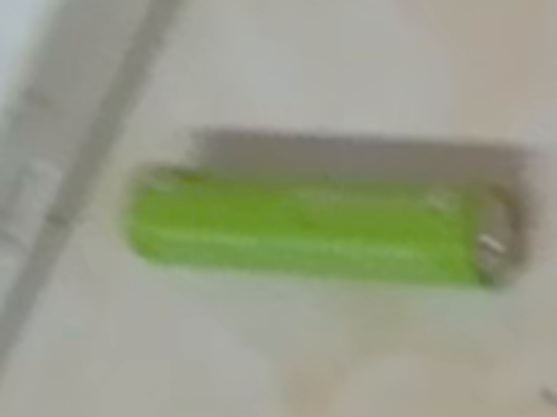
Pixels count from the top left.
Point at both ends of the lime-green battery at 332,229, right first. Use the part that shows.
523,240 and 127,217
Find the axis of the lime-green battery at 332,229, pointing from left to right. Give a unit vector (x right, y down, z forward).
x=0.77, y=0.03, z=-0.63
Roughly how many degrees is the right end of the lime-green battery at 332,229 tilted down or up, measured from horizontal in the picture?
3 deg down
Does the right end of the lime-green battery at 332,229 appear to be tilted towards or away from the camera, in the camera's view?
Towards the camera
